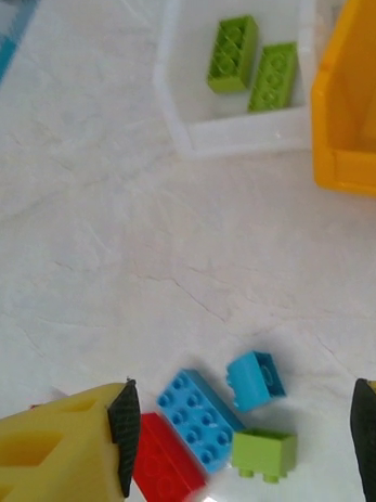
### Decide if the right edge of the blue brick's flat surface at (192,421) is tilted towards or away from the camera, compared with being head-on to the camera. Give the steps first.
Normal (right, down, forward): [-0.50, -0.27, -0.82]
Result: towards the camera

